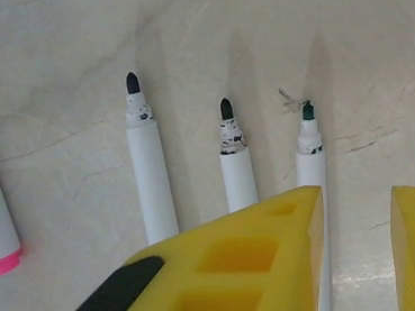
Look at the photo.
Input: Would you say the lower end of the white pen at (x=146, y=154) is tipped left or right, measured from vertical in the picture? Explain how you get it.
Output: Ends: lower (x=164, y=239); upper (x=129, y=72)
Result: right
